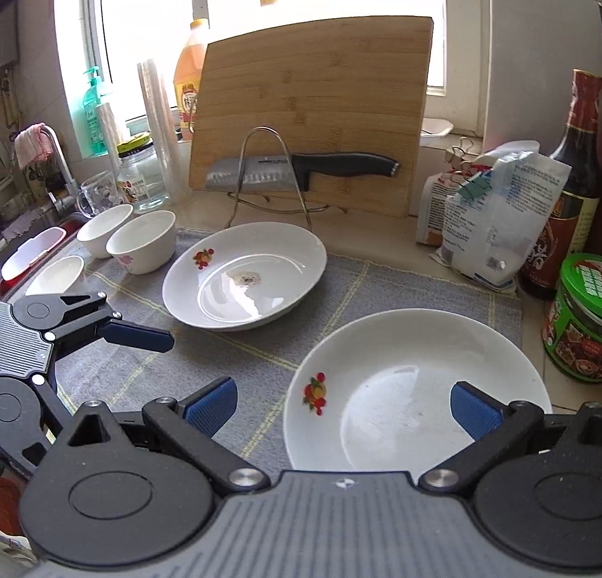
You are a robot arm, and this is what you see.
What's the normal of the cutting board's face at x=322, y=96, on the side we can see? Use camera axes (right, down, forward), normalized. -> [-0.52, 0.26, -0.81]
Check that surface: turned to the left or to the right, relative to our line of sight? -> Left
